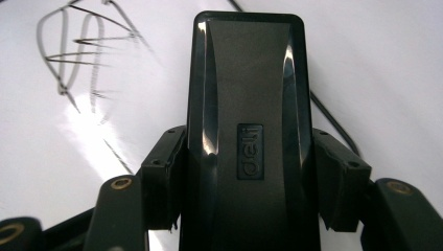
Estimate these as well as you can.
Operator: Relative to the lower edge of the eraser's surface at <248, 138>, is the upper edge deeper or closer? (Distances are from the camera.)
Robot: Deeper
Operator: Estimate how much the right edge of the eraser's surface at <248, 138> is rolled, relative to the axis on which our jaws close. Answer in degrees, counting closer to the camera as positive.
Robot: 1
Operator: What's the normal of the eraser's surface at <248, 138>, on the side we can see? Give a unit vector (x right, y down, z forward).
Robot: x=-0.02, y=-0.21, z=-0.98
